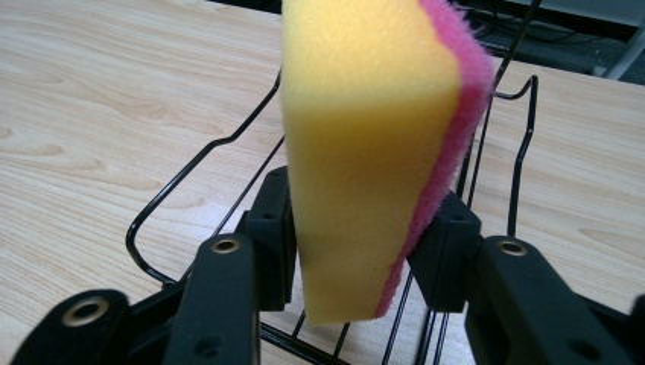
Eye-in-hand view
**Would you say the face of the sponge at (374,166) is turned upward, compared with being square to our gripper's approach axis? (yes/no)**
No.

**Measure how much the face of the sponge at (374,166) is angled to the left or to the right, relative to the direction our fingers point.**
To the left by 4 degrees.

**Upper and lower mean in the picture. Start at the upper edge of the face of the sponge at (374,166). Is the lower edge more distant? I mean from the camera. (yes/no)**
Yes.

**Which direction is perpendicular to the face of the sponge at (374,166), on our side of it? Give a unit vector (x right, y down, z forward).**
[-0.06, 0.79, -0.61]

